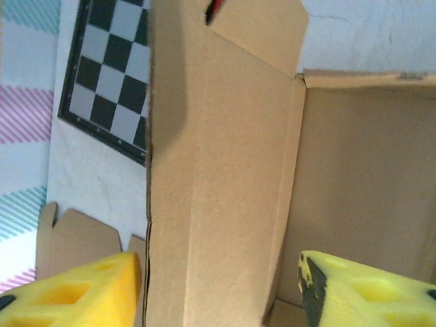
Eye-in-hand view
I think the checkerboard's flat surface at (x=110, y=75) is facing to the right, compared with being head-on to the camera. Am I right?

no

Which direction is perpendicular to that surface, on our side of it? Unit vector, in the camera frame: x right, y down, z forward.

[-0.37, 0.15, -0.92]

